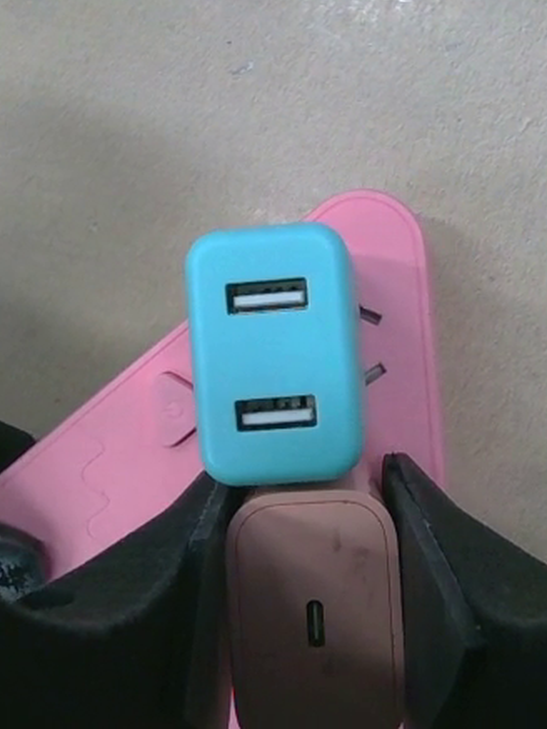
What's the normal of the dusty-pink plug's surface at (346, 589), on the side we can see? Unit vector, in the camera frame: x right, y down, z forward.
[-0.06, 0.01, -1.00]

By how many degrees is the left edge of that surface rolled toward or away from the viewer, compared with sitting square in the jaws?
1 degree toward the viewer.

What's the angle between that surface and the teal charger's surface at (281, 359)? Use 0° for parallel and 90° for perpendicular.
6 degrees.

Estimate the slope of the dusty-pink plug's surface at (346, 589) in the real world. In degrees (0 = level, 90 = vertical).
17 degrees.

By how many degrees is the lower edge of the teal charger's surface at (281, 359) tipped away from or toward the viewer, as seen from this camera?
4 degrees away from the viewer.

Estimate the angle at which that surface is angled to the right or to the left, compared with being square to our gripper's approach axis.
6 degrees to the left.

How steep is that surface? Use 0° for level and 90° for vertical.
11 degrees.

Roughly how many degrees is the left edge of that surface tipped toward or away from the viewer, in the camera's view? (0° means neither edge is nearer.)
8 degrees away from the viewer.

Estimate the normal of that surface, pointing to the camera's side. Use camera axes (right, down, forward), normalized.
[-0.14, 0.07, -0.99]

